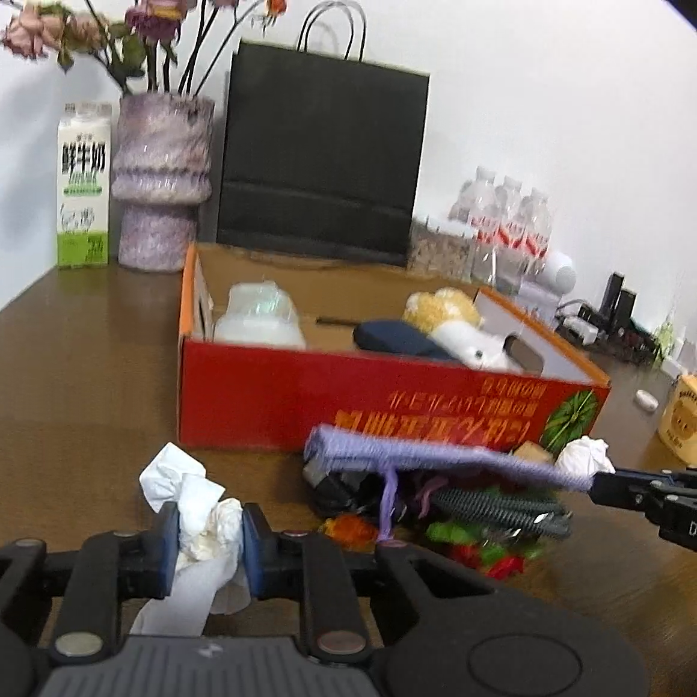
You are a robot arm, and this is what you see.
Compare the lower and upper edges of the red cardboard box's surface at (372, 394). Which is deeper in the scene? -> The lower edge
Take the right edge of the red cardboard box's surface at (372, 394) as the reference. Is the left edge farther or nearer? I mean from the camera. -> Nearer
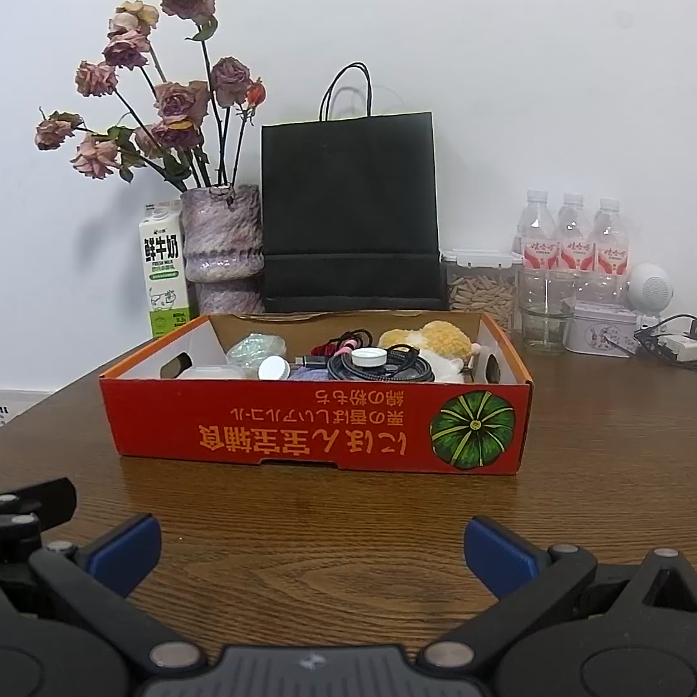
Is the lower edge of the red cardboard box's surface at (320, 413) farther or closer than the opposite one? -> Farther
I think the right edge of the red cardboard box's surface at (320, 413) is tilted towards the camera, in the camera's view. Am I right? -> Yes
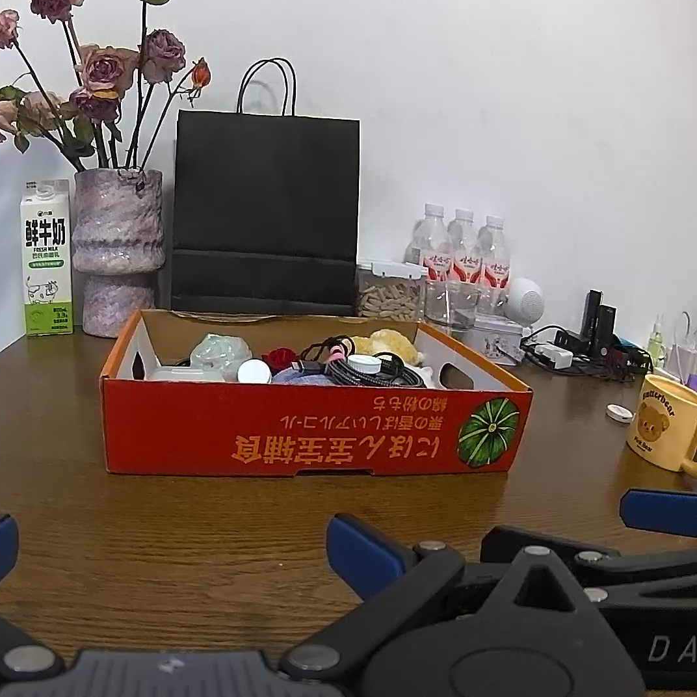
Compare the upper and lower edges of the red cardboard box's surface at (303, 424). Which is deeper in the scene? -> The lower edge
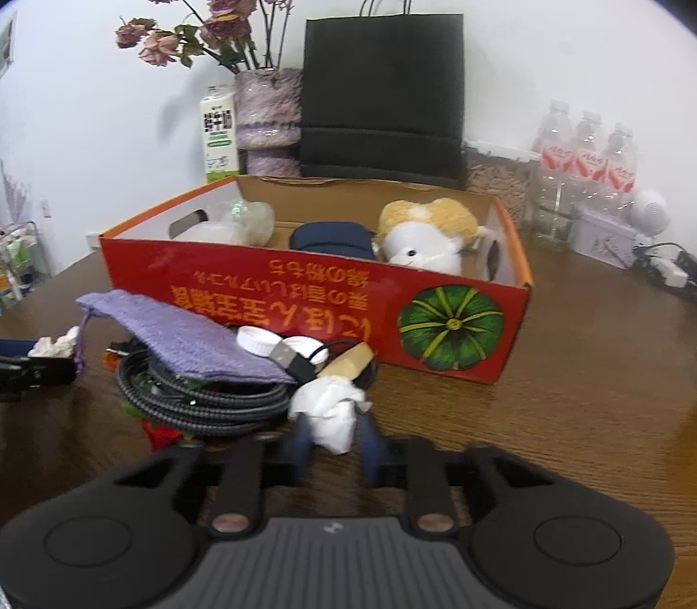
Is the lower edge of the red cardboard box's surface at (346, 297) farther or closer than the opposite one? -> Farther
